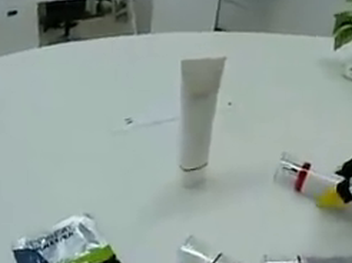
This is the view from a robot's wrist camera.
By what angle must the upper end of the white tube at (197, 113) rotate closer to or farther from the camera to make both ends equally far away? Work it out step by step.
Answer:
Ends: upper (203, 54); lower (192, 173)
Axis, lower to upper (right, down, forward): x=0.04, y=-0.87, z=-0.49
Result: Turn it 27 degrees farther from the camera
